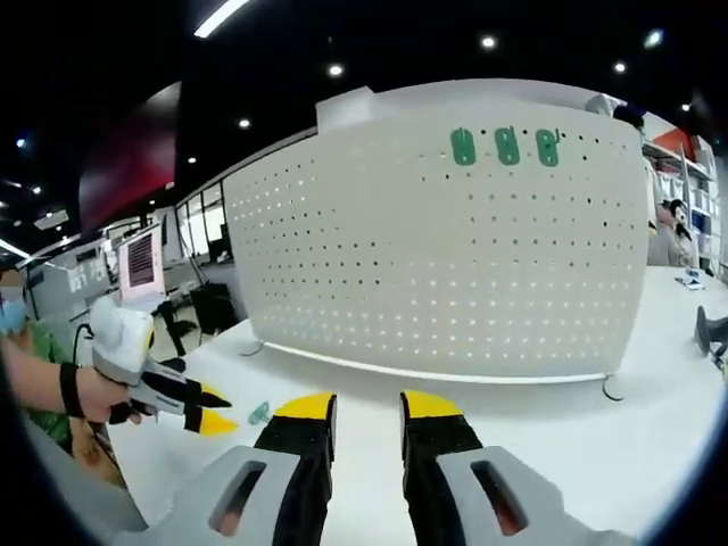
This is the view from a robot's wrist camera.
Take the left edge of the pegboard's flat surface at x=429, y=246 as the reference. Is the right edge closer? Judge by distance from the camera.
Yes
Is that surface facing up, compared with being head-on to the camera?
No
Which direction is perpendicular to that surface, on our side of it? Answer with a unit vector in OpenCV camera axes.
x=-0.42, y=0.28, z=-0.86
